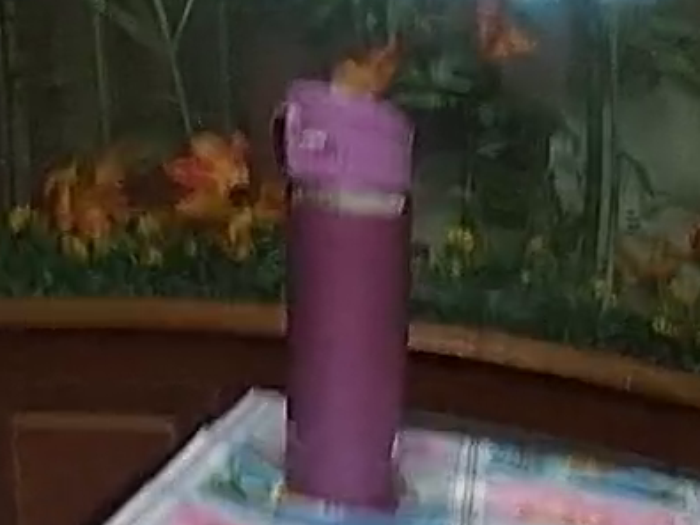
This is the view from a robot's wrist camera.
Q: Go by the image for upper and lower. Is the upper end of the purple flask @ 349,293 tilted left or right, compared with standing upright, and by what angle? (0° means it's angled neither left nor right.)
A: left by 2 degrees
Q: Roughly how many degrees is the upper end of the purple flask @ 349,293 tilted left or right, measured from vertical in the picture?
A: right by 2 degrees
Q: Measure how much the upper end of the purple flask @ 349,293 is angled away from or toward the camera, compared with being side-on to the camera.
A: toward by 7 degrees
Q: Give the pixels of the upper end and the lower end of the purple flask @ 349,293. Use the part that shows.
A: 351,84 and 338,505
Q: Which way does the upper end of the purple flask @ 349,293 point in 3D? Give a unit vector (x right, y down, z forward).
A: [0.07, -0.99, -0.09]
